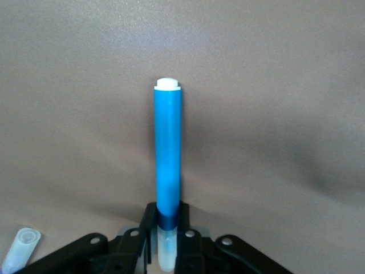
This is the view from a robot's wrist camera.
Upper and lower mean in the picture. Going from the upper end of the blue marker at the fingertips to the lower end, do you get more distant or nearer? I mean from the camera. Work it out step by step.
Ends: lower (167,271); upper (168,78)
Axis, upper to lower (right, down, forward): [-0.03, 0.95, 0.30]
Result: more distant

